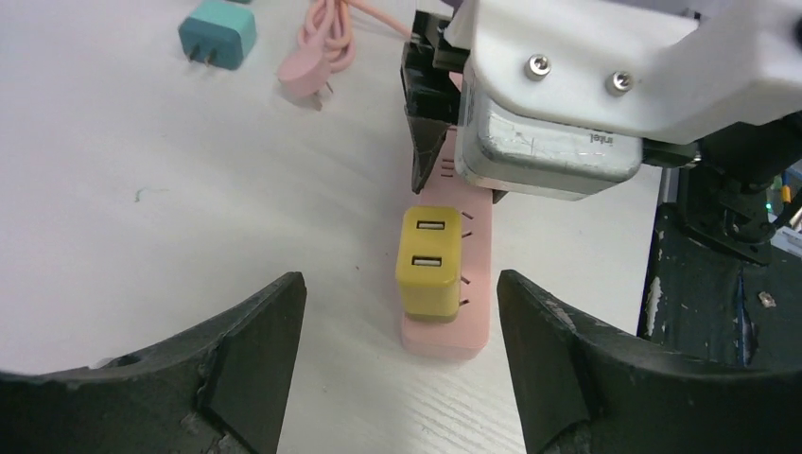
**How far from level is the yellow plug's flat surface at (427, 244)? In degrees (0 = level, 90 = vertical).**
8 degrees

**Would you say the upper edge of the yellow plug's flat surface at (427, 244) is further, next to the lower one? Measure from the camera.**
Yes

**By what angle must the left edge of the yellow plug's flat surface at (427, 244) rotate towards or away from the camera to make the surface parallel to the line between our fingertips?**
Turn it 3 degrees away from the camera

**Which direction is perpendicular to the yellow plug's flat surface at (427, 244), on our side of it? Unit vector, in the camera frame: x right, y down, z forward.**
[0.03, -0.54, -0.84]

